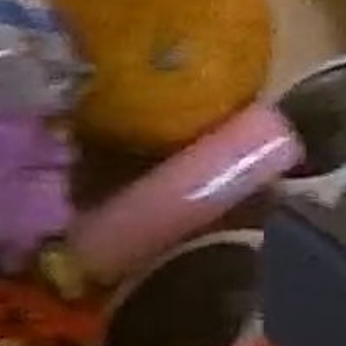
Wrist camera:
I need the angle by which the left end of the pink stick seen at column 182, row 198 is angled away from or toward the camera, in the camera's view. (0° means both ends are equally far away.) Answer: 0°
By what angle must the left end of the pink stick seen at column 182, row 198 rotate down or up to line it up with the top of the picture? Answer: turn it up by 34°
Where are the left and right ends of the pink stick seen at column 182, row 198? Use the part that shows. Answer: column 74, row 267 and column 288, row 125
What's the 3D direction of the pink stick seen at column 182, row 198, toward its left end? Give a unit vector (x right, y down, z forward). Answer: (-0.83, 0.55, 0.00)
